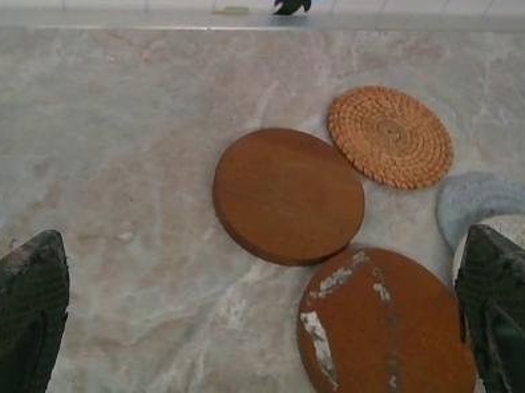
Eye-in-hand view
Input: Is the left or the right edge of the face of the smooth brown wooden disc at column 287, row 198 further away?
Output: the right edge
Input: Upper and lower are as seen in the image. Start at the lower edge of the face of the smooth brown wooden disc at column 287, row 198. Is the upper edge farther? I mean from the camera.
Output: yes
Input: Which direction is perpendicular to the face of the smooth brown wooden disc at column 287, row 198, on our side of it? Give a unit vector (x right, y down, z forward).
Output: x=0.18, y=-0.53, z=-0.83
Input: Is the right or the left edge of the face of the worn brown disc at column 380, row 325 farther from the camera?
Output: the right edge
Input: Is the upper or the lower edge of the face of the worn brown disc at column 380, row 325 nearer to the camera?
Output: the lower edge
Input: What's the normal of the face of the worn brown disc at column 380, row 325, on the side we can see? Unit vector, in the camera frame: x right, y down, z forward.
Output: x=0.18, y=-0.53, z=-0.83
